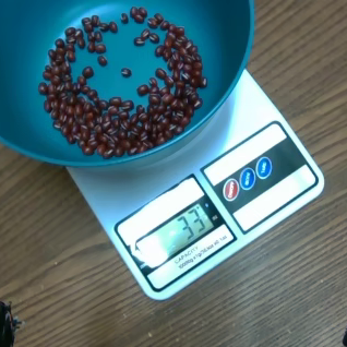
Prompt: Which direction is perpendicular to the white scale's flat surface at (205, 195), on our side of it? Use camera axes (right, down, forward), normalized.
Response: x=-0.01, y=-0.18, z=-0.98

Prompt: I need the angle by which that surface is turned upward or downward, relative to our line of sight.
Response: 7 degrees upward.

